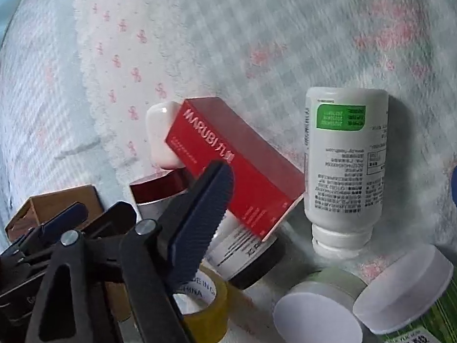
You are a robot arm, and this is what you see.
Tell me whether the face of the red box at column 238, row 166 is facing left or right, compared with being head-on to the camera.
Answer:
left
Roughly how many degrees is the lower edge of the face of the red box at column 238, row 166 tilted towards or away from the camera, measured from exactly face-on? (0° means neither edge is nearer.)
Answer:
16° away
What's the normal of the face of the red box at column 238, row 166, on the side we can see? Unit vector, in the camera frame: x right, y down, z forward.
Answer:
(-0.56, 0.25, -0.79)
